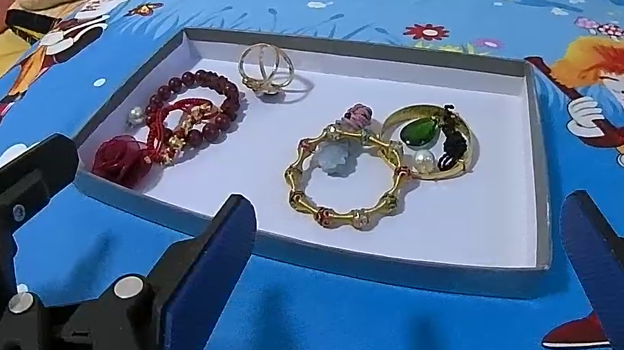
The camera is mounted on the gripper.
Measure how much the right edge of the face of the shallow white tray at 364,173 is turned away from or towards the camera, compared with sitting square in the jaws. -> 2° away
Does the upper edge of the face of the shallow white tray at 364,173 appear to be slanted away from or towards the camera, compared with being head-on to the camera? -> away
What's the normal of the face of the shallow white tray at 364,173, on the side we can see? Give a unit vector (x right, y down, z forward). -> x=-0.13, y=-0.65, z=-0.75
